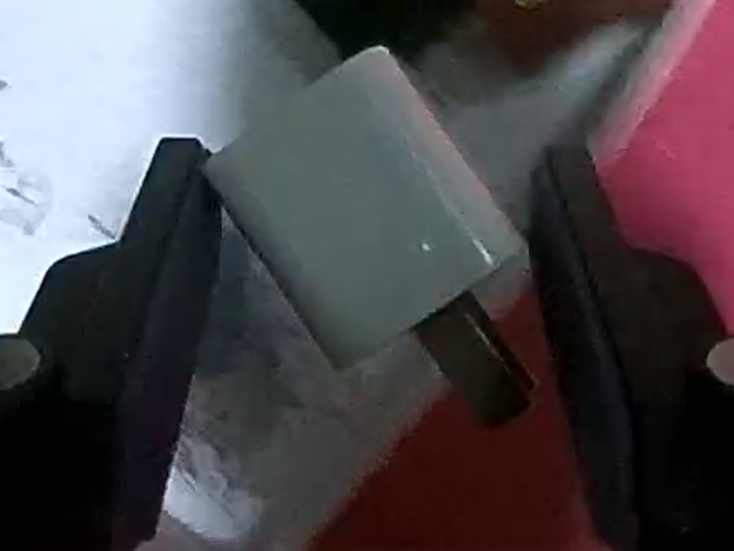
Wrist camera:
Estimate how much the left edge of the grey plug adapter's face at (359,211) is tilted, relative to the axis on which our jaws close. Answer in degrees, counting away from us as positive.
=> 12
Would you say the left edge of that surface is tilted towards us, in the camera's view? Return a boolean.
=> False
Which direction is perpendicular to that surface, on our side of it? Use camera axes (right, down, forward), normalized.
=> [-0.21, 0.04, -0.98]
